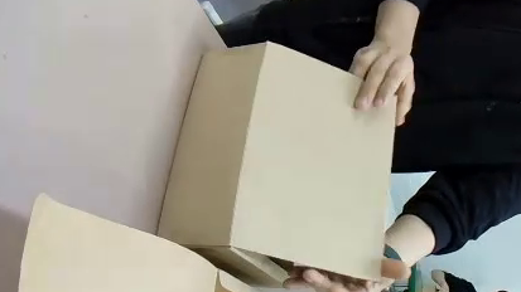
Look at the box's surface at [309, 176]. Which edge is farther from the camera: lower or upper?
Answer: Upper
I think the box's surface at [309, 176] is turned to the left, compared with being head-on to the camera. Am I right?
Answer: No
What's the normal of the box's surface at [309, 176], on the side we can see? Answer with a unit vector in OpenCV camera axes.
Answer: x=0.43, y=-0.26, z=-0.86
